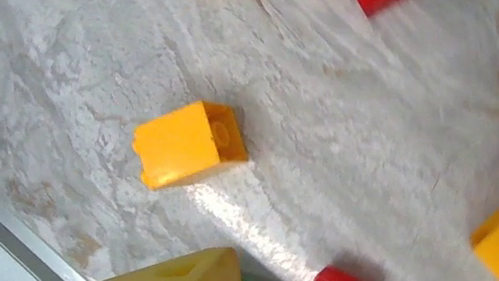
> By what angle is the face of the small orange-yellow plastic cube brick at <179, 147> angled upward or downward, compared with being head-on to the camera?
Up by 1°.
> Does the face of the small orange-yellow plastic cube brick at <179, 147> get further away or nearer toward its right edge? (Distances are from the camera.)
Nearer.
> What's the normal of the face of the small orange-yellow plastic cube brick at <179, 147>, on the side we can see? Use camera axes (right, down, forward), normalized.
[-0.40, -0.02, -0.91]
